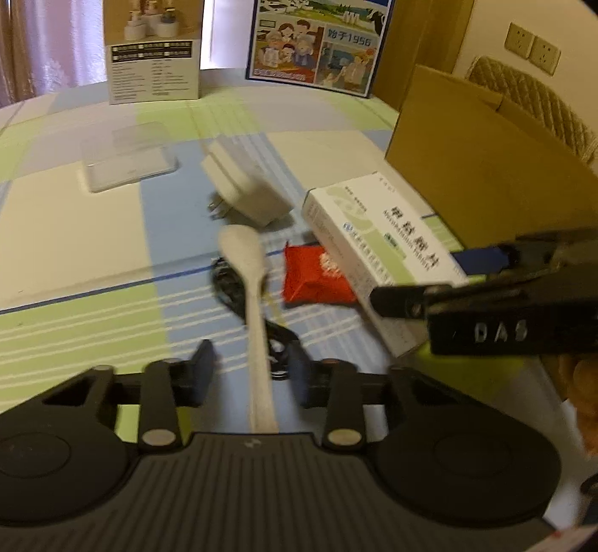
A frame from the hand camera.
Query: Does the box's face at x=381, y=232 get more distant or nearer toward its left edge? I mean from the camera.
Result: nearer
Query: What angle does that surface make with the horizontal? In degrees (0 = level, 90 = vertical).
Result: 8°
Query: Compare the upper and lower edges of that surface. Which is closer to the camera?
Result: the lower edge
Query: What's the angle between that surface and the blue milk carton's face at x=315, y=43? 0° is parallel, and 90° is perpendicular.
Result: 81°
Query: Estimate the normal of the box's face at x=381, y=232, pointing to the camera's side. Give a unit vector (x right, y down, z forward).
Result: [0.23, -0.48, -0.85]
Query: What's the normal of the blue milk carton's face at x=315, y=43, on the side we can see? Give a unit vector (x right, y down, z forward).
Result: [0.08, 0.79, -0.61]
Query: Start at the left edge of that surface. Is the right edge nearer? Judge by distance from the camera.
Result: no
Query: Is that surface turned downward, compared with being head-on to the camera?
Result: yes
